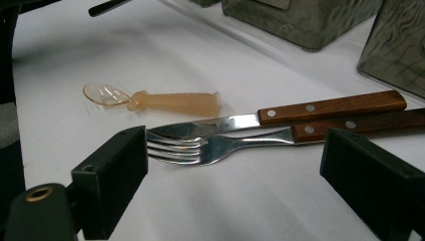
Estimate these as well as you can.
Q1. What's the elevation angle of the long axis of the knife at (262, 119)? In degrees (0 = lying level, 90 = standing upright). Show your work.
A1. Ends: left (150, 134); right (405, 99)
Axis, right to left (right, down, forward): x=-0.97, y=0.14, z=0.20
Up: x=-0.16, y=-0.65, z=-0.75
Result: 5 deg.

